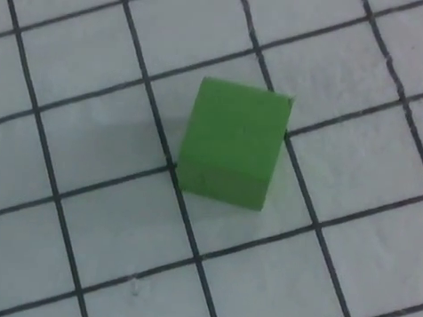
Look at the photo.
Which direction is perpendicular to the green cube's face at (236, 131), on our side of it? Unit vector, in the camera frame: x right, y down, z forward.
[0.00, -0.34, -0.94]
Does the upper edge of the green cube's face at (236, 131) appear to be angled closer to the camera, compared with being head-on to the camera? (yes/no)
no
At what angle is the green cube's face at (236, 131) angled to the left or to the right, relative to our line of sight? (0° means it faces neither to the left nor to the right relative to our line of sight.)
right by 2 degrees
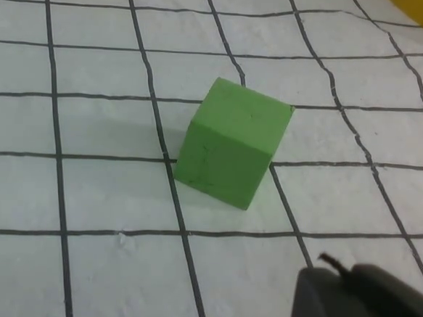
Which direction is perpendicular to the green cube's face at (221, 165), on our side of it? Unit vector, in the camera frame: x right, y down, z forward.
[-0.32, 0.58, -0.75]
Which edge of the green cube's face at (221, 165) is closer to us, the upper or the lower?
upper
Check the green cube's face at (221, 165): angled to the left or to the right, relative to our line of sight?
left
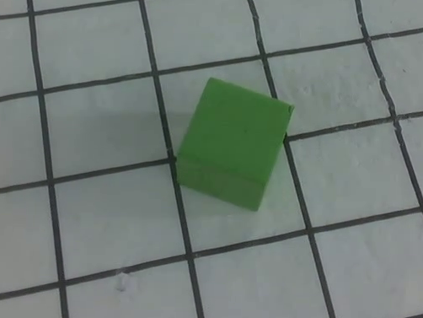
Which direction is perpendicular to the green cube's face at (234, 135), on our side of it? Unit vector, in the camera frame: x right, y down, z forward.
[0.02, -0.33, -0.94]
